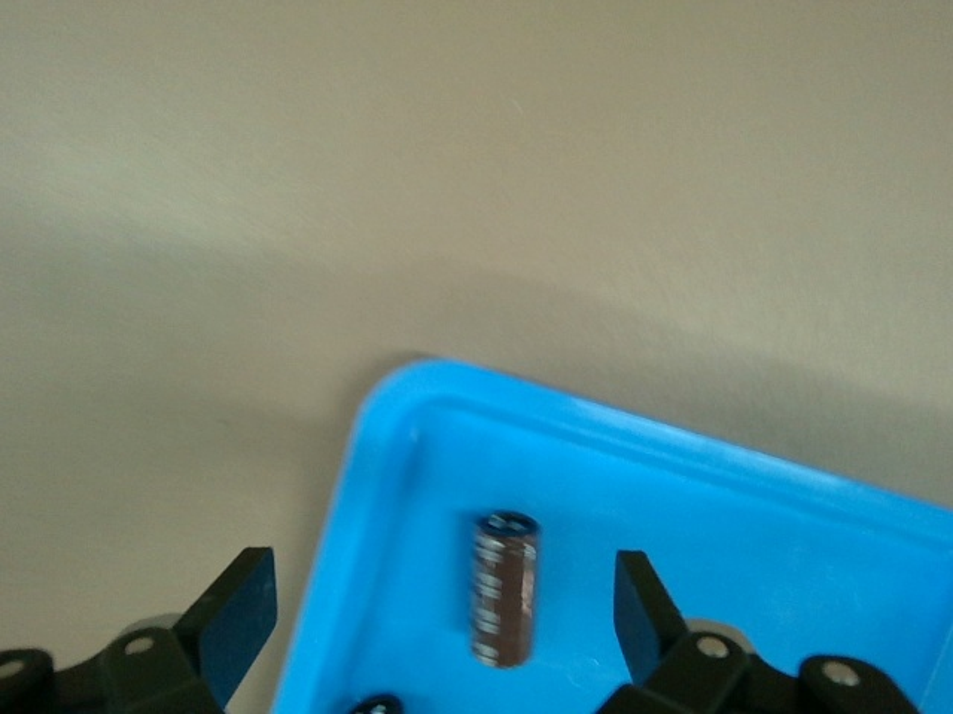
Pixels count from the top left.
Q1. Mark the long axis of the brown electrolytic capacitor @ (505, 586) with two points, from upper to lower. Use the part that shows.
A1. (507, 511) and (503, 668)

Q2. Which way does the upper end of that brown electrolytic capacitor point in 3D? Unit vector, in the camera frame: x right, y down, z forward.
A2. x=0.02, y=-1.00, z=-0.06

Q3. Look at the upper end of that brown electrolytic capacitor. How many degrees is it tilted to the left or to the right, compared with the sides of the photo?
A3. 2 deg right

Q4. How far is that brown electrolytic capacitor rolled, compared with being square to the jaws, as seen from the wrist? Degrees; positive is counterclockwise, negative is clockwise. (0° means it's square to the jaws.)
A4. -3

